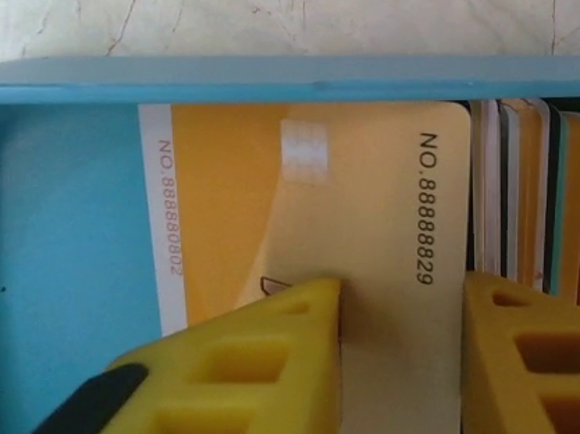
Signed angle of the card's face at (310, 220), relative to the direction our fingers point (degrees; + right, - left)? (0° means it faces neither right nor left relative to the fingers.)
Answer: -13
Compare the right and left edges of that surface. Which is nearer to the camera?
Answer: the right edge
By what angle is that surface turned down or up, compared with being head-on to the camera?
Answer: down by 25 deg
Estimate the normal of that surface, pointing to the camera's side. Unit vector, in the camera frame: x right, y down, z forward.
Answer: (-0.40, 0.38, -0.83)
